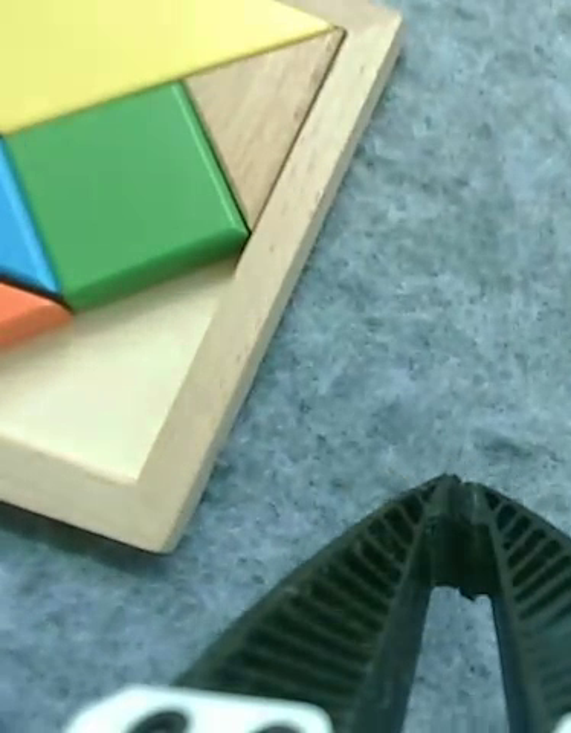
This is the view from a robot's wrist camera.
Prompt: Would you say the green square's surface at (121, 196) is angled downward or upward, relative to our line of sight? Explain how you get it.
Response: Normal (right, down, forward): (-0.15, -0.19, -0.97)
Result: up

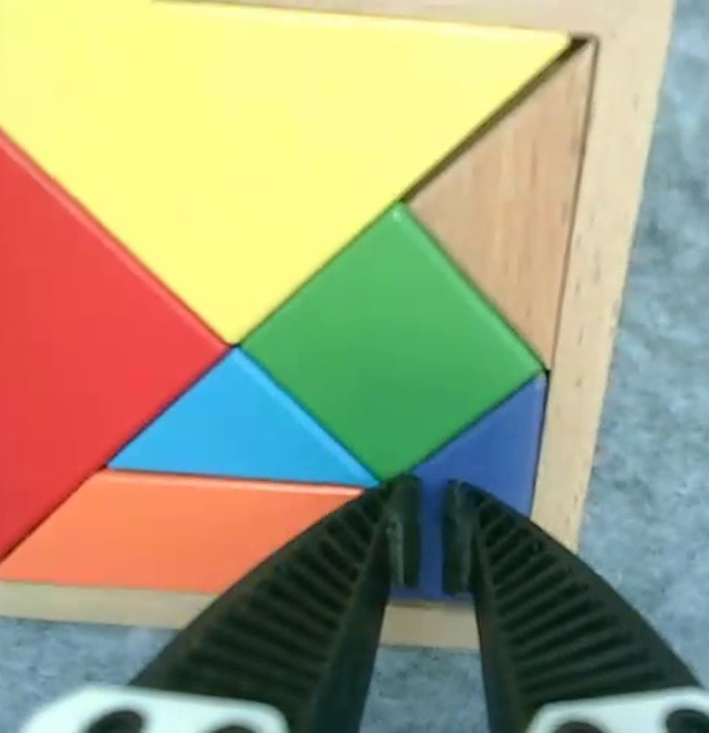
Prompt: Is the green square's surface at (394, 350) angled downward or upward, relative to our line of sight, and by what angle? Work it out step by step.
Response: Normal (right, down, forward): (-0.15, 0.42, -0.89)
Result: 24 degrees down

